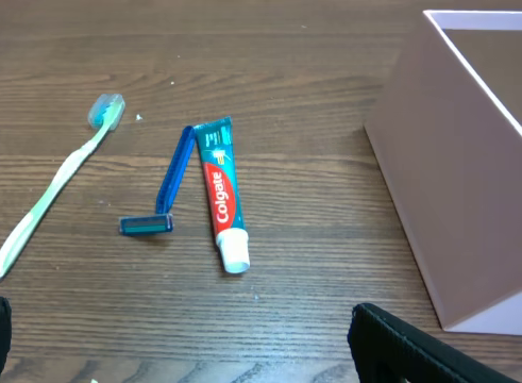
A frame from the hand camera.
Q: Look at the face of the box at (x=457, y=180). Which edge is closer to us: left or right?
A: right
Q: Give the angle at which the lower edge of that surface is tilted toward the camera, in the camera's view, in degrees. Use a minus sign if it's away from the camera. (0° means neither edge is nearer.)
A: 5
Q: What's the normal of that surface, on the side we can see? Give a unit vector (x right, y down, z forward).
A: [-0.99, -0.04, -0.17]
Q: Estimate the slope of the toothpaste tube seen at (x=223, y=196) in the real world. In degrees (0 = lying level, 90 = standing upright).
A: 1°
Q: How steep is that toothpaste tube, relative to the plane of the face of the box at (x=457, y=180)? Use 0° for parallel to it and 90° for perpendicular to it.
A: 7°
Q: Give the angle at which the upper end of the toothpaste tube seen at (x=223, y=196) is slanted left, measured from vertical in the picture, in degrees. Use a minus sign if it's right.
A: 9
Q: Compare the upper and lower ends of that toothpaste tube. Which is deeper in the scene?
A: upper
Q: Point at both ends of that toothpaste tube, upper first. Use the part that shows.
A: (x=210, y=120) and (x=235, y=273)
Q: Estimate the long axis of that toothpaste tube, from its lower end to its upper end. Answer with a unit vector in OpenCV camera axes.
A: [-0.19, -0.77, 0.61]
